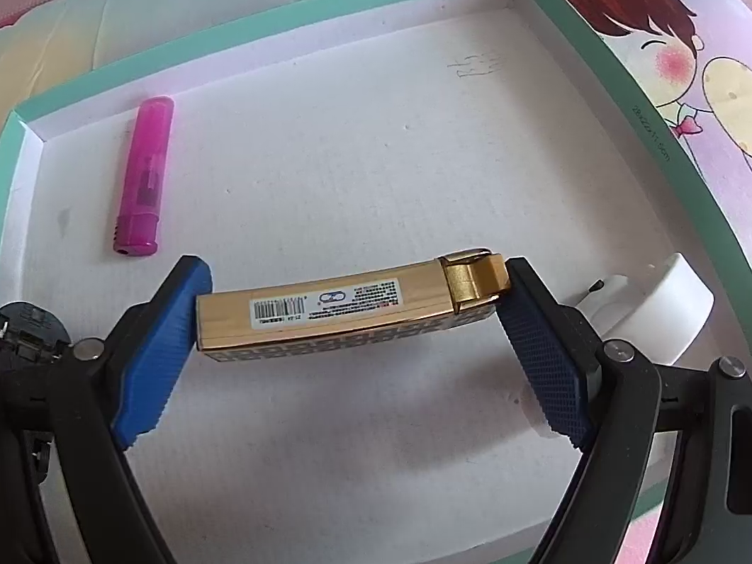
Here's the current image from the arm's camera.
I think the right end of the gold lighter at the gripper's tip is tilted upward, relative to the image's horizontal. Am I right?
yes

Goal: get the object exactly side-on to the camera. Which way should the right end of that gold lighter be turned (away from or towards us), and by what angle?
turn it 3° towards us

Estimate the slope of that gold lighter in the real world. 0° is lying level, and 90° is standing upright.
6°

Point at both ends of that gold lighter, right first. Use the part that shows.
<508, 275> and <195, 334>

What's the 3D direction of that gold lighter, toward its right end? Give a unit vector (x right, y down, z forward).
[0.98, -0.19, 0.10]

